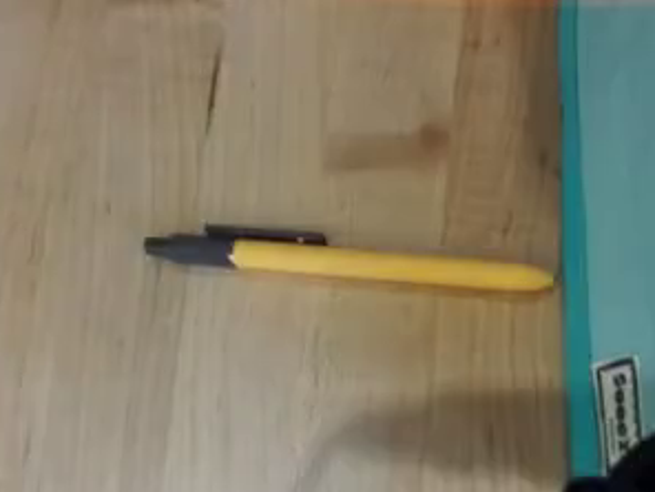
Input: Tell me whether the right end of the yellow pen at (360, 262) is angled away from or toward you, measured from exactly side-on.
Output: toward me
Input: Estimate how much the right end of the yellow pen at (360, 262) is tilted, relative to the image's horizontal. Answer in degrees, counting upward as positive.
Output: -7
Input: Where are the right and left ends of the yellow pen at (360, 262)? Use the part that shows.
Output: (552, 284) and (145, 237)
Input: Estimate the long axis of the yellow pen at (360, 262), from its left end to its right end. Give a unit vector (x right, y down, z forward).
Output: (0.93, 0.08, -0.35)
